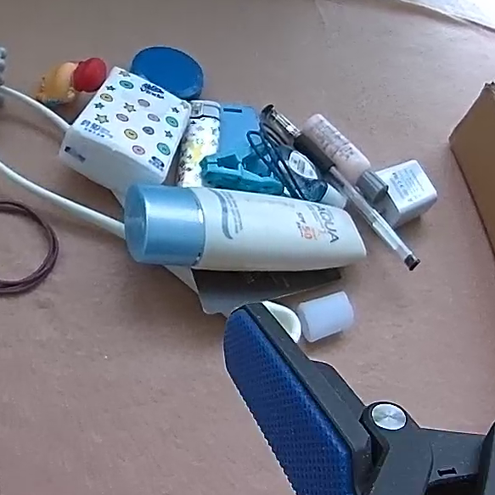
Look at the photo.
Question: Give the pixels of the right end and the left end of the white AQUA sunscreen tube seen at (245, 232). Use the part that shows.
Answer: (367, 243) and (122, 219)

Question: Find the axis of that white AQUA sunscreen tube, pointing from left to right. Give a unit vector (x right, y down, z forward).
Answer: (0.85, 0.08, 0.53)

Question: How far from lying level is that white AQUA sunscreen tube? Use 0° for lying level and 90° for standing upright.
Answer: 8 degrees

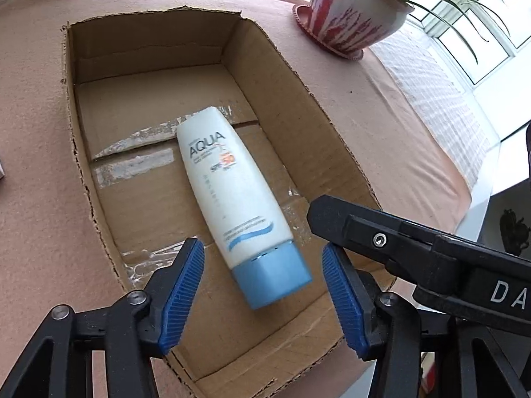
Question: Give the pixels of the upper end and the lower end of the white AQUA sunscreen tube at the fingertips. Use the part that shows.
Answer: (194, 113) and (285, 297)

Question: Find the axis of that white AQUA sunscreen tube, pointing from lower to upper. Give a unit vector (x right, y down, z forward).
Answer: (-0.45, -0.85, 0.28)

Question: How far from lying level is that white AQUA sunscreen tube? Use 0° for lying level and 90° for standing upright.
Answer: 6 degrees

